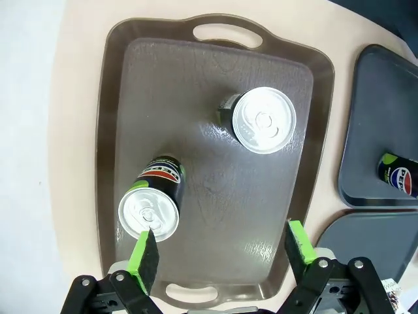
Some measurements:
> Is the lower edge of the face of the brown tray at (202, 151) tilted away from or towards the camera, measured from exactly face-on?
Away
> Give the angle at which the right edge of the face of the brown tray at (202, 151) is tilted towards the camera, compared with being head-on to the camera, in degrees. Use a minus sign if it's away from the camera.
-2
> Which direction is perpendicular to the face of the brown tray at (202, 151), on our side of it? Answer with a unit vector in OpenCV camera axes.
[0.07, 0.23, -0.97]
